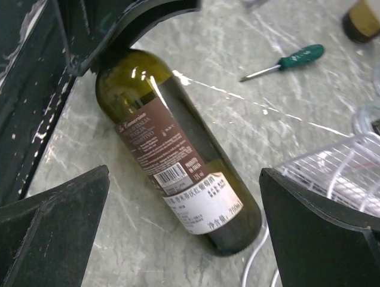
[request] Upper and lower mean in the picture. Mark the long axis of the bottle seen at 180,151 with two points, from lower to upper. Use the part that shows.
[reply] 243,249 and 117,54
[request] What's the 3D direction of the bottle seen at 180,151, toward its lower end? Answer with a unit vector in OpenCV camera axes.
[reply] x=0.53, y=0.83, z=0.14
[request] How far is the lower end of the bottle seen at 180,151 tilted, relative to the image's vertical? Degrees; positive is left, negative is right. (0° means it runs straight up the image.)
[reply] -33
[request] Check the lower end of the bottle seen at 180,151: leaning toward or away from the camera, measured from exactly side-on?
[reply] away from the camera
